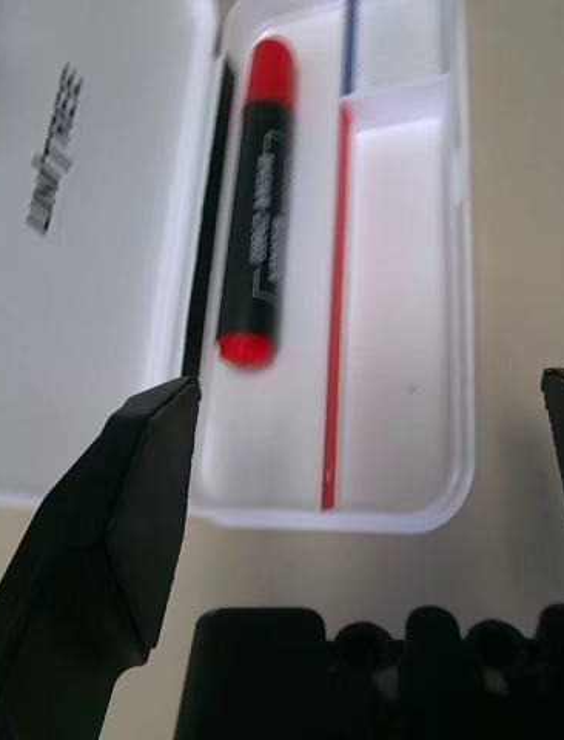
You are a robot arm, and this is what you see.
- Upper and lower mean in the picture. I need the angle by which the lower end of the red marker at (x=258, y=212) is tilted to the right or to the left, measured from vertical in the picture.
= 6° to the left.
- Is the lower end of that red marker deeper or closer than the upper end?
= Closer.
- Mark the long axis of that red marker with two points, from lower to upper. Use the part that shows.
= (x=243, y=366) and (x=276, y=39)
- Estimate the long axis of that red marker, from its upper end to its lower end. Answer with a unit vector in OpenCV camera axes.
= (-0.07, 0.94, -0.33)
